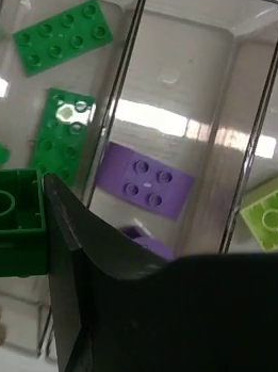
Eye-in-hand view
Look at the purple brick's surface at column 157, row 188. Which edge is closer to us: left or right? The left edge.
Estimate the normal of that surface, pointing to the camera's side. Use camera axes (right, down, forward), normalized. x=0.22, y=0.14, z=-0.97
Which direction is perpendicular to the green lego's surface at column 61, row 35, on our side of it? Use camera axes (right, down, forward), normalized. x=0.18, y=0.19, z=-0.97
